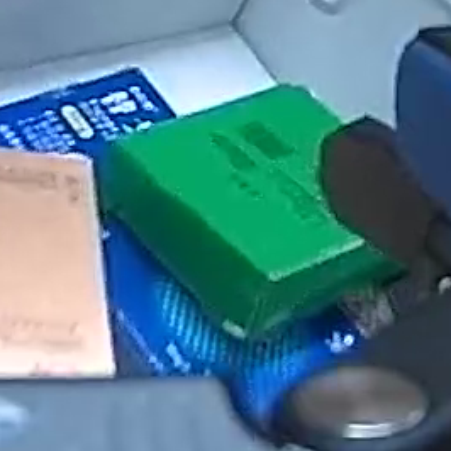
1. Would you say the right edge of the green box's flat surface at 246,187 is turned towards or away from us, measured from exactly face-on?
Away.
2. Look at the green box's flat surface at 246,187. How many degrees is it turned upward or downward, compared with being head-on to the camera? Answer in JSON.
{"direction": "up", "degrees": 53}
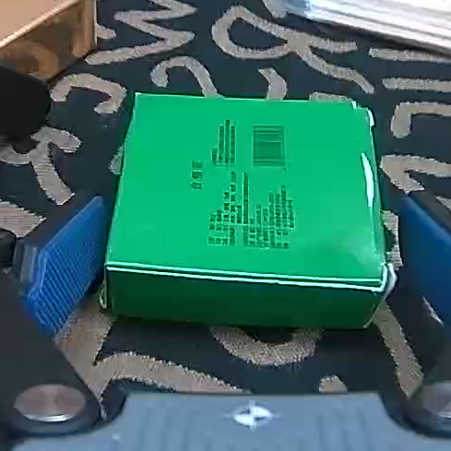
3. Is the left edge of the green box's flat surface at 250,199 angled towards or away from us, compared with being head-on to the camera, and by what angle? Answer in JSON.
{"direction": "towards", "degrees": 4}
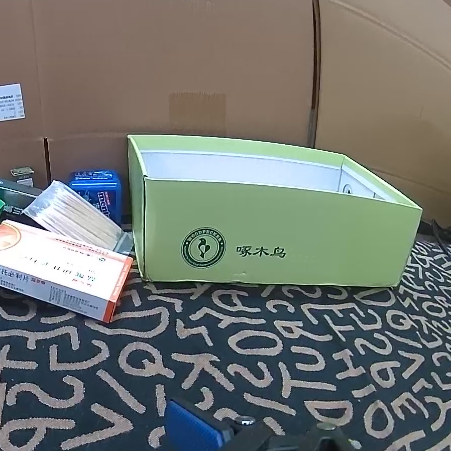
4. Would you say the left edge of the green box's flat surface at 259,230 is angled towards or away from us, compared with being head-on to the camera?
Towards.
